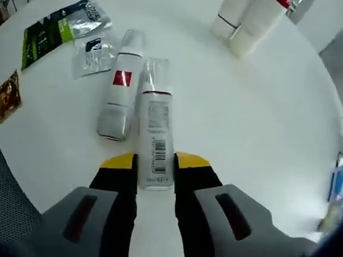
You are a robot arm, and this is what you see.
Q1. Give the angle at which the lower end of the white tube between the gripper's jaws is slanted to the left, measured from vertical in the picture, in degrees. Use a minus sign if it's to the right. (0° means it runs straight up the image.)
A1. 1

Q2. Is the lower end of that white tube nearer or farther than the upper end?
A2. nearer

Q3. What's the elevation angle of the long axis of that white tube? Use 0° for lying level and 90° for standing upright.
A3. 3 degrees

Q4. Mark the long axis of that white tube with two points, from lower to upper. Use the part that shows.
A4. (154, 190) and (157, 58)

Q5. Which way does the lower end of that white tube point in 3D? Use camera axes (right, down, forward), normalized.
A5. x=0.01, y=0.97, z=-0.23

